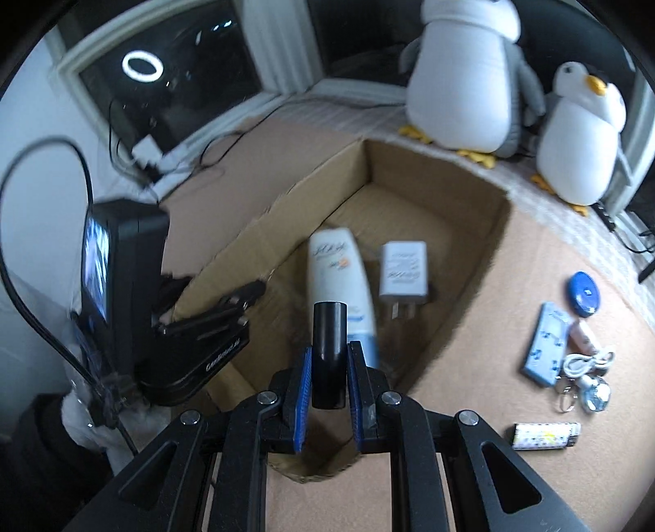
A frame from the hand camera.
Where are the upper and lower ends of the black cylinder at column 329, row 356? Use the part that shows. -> column 331, row 302 and column 328, row 409
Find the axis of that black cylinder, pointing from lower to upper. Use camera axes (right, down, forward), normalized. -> [0.03, -0.94, 0.34]
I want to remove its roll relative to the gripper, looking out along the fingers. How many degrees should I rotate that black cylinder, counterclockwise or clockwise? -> Turn it 2 deg counterclockwise.
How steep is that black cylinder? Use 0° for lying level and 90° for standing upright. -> 11 deg.
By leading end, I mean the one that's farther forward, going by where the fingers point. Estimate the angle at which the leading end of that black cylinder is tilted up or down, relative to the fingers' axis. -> 60 deg up.
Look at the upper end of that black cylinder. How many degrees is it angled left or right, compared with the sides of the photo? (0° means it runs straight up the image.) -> 2 deg right.
